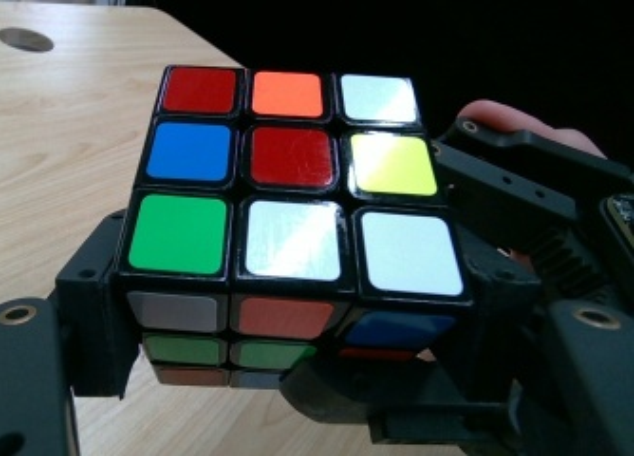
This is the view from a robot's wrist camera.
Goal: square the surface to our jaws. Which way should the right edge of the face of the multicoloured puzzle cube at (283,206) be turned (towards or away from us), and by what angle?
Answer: 0 deg
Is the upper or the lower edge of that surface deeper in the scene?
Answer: the upper edge
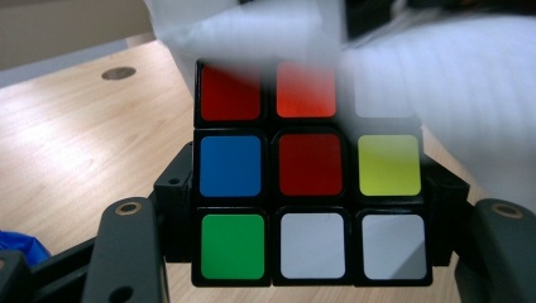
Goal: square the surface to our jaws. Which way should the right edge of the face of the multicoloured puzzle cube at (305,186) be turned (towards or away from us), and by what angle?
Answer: turn it 2 deg away from us
